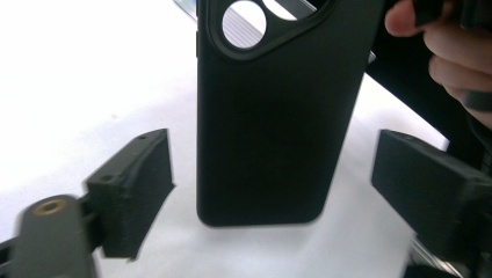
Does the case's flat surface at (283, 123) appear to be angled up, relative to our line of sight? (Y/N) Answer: N
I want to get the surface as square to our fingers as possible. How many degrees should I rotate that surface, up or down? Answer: turn it 11 degrees up
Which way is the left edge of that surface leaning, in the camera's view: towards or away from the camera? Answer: towards
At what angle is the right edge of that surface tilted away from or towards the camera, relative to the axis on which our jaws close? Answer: 11 degrees away
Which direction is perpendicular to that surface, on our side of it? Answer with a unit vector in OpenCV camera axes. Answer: (0.18, 0.47, -0.86)
